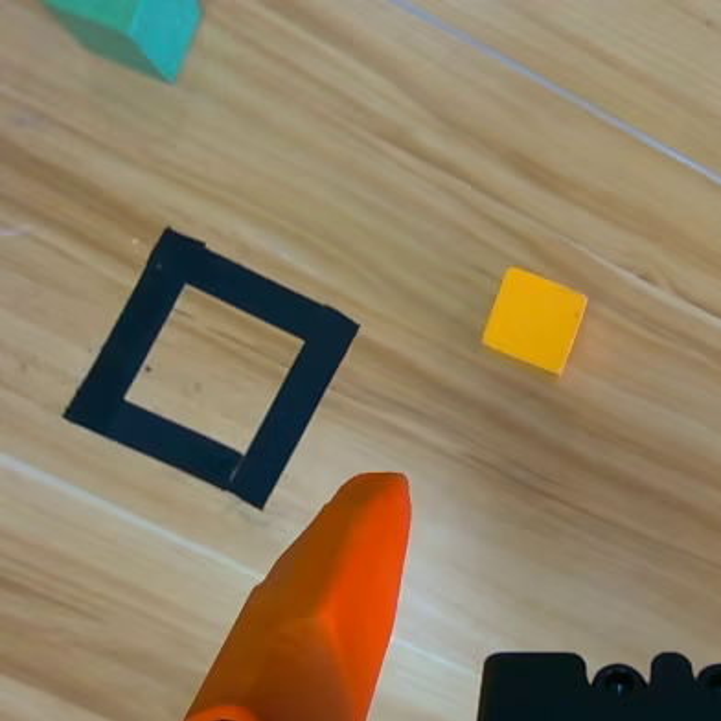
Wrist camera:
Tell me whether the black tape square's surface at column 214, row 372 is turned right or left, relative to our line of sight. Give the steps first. Normal (right, down, forward): [-0.18, -0.14, -0.97]
Result: left
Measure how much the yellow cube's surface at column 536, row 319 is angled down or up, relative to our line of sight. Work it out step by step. Normal (right, down, forward): [-0.19, -0.14, -0.97]
Result: 11 degrees up
